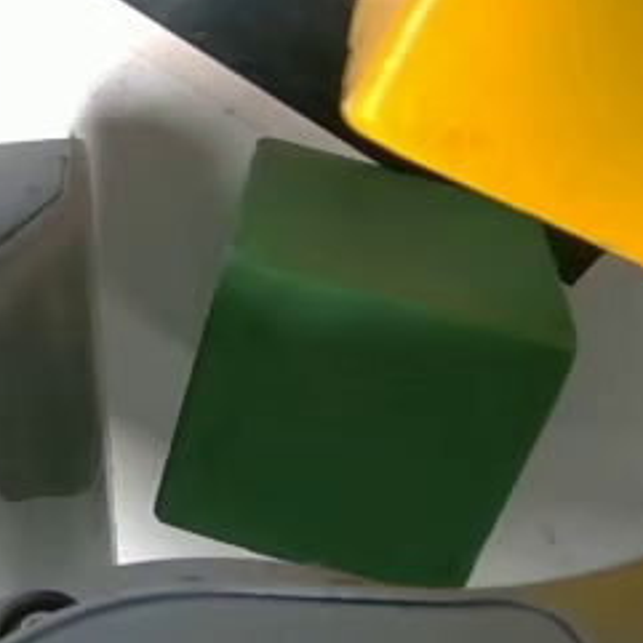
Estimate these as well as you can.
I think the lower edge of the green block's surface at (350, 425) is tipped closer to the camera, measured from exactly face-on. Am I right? No
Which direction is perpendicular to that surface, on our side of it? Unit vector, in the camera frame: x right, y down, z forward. x=-0.06, y=0.49, z=-0.87
